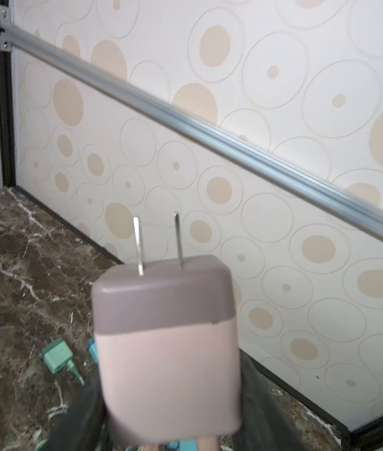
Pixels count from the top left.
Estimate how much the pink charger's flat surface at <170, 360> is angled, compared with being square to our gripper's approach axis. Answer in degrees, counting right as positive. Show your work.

Normal (right, down, forward): [0.08, 0.05, -1.00]
Fingers: [-0.07, -0.46, 0.89]
Result: 0

